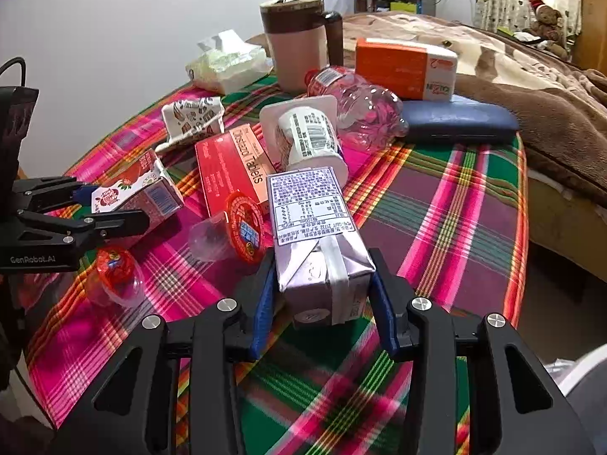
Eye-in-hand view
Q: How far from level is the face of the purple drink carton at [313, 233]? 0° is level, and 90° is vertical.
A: 3 deg
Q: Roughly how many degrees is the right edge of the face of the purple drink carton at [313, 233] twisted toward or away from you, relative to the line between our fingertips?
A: 3 deg toward me
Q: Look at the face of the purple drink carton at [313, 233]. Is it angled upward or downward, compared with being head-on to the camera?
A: upward
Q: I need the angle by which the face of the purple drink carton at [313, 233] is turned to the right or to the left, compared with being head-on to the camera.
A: 4 deg to the left
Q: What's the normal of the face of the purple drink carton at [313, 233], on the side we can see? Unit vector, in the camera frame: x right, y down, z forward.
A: (-0.09, -0.63, -0.77)
